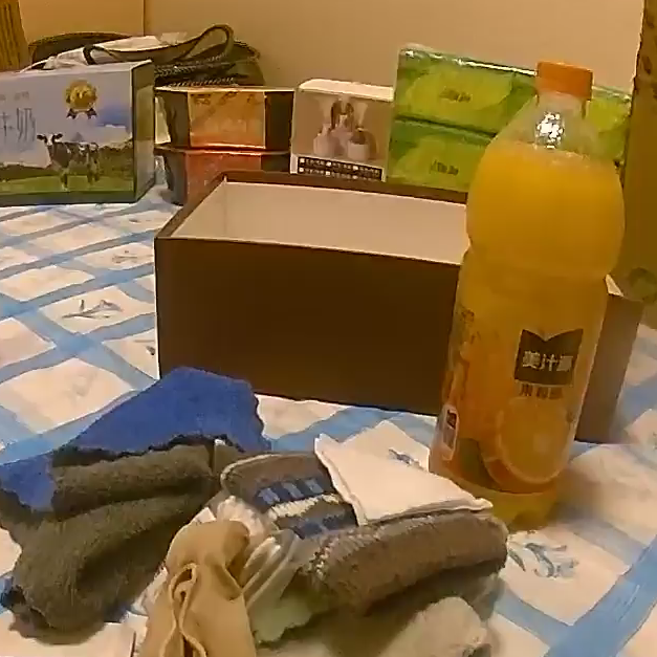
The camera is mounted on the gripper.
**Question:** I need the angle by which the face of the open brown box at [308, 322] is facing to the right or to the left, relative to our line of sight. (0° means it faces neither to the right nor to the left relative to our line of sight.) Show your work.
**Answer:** Normal (right, down, forward): [-0.10, 0.41, -0.91]
Result: 7° left

